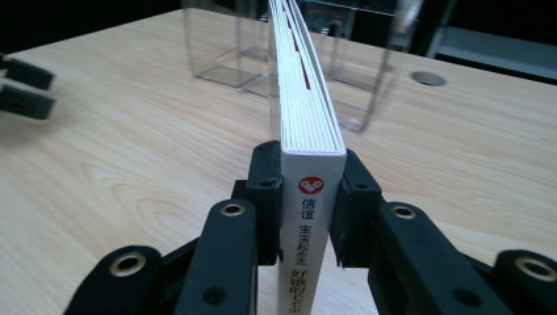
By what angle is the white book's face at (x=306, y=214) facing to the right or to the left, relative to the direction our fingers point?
right by 2°
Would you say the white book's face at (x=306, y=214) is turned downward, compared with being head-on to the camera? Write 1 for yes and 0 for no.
1
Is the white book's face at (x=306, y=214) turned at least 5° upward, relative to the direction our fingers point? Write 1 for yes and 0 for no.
0
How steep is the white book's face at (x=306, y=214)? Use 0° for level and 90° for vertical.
81°
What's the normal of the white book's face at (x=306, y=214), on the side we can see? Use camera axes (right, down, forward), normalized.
(0.05, 0.52, -0.85)
